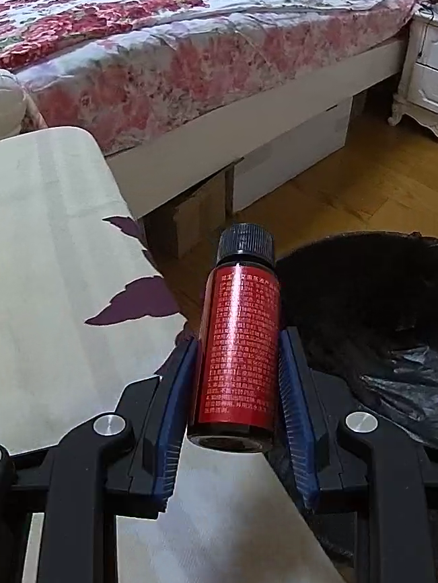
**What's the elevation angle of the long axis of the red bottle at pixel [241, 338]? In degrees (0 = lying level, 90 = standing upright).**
7 deg

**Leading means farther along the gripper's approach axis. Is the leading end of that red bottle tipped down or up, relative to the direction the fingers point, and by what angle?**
35 deg up

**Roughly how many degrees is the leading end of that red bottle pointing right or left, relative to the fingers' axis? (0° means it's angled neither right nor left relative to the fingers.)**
8 deg right

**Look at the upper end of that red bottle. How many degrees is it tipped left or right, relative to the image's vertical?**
7 deg right

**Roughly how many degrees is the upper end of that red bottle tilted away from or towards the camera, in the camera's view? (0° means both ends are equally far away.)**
29 deg away

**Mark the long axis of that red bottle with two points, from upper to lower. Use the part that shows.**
[254, 224] and [227, 451]

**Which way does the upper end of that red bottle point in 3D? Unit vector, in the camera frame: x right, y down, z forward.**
(0.13, -0.83, 0.55)

